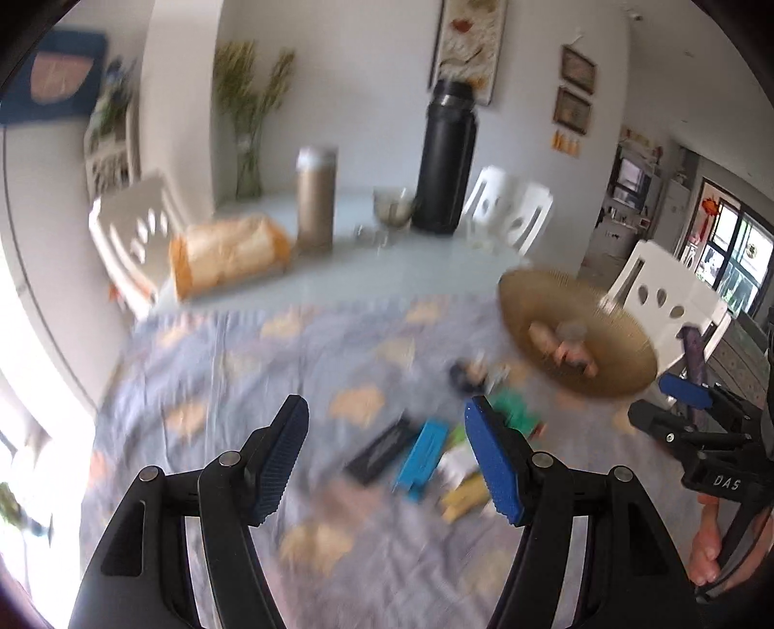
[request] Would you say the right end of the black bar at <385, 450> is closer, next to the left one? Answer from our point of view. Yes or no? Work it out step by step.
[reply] Ends: right <417, 418>; left <352, 481>
Axis, left to right (right, down, forward): [0.64, -0.40, 0.66]
Result: No
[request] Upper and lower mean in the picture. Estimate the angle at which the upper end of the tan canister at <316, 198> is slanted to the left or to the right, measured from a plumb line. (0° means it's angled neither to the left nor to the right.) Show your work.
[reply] Ends: upper <317, 146>; lower <316, 250>
Axis, lower to upper (right, down, forward): [0.09, -0.81, -0.57]
Up: [0.12, -0.80, -0.58]
Result: 1 degree to the left
